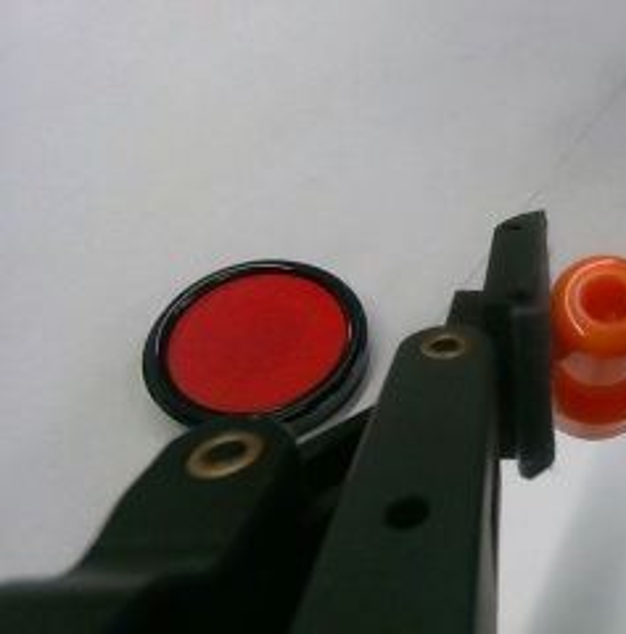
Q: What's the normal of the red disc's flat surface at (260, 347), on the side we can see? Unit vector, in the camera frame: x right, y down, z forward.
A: x=-0.17, y=-0.57, z=-0.80
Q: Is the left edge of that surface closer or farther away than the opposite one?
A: Farther away.
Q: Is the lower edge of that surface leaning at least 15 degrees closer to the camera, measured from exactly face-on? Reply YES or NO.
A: YES
